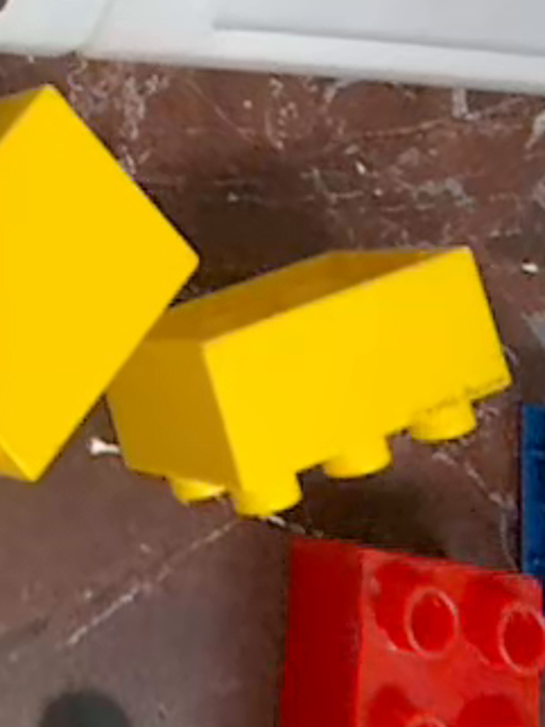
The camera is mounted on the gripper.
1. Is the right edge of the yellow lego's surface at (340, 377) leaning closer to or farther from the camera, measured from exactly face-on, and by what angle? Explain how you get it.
Normal (right, down, forward): x=0.57, y=0.02, z=-0.82
Result: 37° farther
